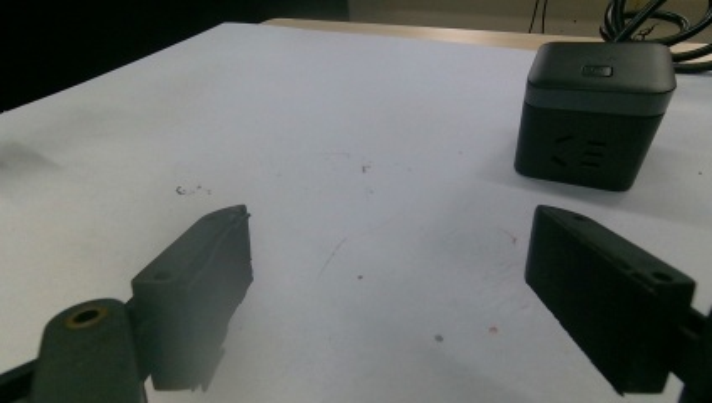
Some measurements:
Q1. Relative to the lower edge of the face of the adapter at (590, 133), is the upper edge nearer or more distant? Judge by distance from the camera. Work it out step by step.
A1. Normal (right, down, forward): [-0.47, 0.63, -0.63]
Result: nearer

